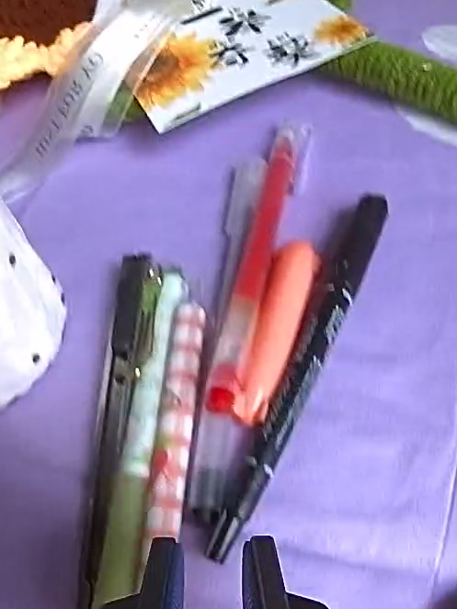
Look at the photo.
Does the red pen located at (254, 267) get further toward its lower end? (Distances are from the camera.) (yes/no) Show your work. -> Ends: lower (216, 412); upper (292, 123)
Axis, upper to lower (right, down, forward): x=-0.22, y=0.76, z=-0.61
Result: No.
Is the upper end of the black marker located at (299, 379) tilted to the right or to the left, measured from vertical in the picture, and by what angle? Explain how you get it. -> Ends: upper (380, 196); lower (214, 560)
Result: 25° right.
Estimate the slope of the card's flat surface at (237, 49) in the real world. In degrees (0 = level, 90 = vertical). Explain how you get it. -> Normal (right, down, forward): x=-0.22, y=-0.48, z=-0.85
Up: x=-0.21, y=-0.59, z=-0.78
Result: 8°.
